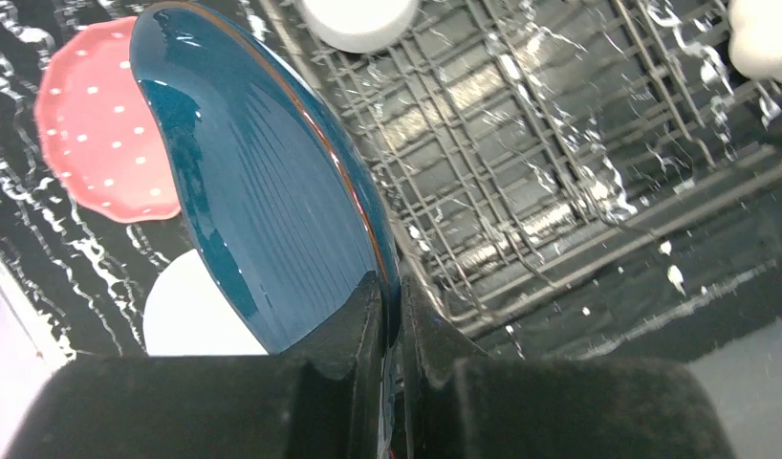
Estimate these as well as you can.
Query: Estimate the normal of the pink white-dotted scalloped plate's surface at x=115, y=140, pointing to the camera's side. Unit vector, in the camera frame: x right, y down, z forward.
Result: [-0.06, 0.10, -0.99]
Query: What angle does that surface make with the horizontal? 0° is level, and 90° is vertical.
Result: 2°.
